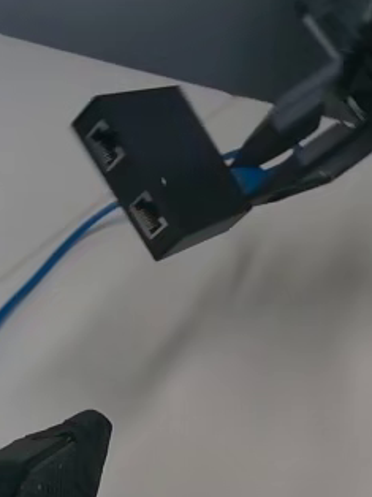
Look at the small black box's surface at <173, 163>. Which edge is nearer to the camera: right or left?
Left.
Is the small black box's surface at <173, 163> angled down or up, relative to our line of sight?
Up.
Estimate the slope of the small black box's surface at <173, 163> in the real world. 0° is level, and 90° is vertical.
40 degrees.
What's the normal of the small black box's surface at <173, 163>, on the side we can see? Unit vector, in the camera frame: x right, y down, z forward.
x=0.55, y=-0.43, z=-0.71
